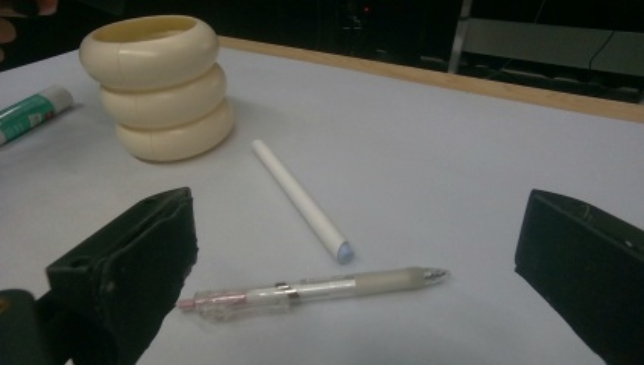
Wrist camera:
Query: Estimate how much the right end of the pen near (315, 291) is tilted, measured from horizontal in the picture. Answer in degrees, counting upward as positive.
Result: 8
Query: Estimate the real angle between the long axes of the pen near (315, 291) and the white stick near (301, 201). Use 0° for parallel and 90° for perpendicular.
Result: 66 deg
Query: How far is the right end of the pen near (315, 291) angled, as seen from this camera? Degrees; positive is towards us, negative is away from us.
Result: 0
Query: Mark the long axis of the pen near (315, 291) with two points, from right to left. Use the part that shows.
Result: (448, 271) and (176, 311)
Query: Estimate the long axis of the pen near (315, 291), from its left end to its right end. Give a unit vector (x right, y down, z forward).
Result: x=0.99, y=-0.13, z=0.05
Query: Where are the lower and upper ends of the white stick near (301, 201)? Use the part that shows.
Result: (350, 260) and (253, 141)
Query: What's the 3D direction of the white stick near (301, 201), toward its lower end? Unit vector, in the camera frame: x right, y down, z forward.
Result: x=0.51, y=0.53, z=-0.68
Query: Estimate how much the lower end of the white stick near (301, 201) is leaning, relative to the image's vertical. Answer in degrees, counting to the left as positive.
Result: -39
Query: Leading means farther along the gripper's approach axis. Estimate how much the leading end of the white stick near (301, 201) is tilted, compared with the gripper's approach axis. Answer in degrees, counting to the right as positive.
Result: -32
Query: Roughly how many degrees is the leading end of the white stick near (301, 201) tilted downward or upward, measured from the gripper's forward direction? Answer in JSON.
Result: {"direction": "up", "degrees": 20}
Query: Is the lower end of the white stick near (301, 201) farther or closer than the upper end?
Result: Closer
